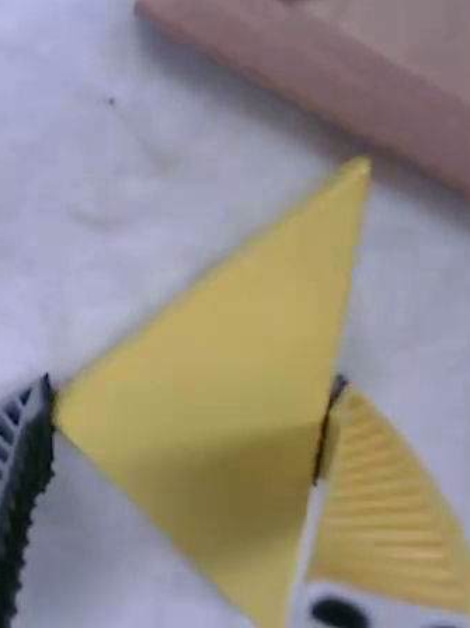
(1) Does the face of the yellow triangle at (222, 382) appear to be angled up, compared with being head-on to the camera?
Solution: No.
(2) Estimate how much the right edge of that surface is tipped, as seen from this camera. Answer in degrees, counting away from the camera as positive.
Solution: 6
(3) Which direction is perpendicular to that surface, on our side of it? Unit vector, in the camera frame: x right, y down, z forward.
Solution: (0.12, 0.36, -0.93)
